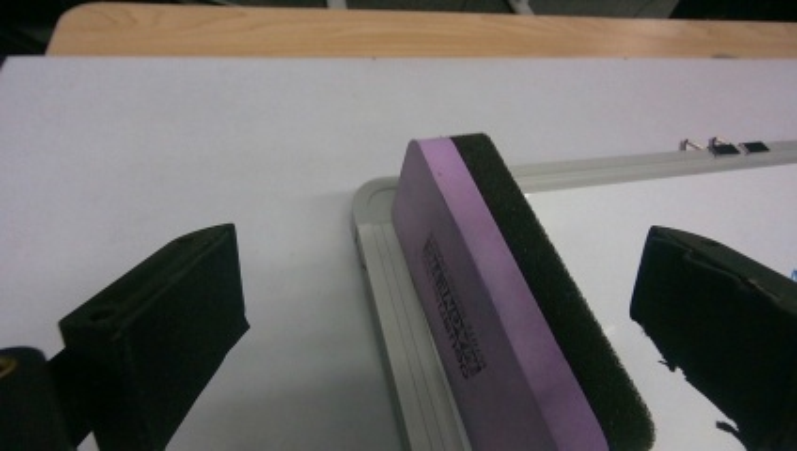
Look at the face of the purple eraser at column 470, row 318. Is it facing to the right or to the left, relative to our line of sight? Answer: left
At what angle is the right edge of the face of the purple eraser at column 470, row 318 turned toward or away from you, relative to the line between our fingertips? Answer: 69° toward
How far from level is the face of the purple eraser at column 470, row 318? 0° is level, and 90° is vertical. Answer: 87°
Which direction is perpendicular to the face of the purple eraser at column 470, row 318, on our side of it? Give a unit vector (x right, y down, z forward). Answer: [-0.93, 0.14, -0.33]
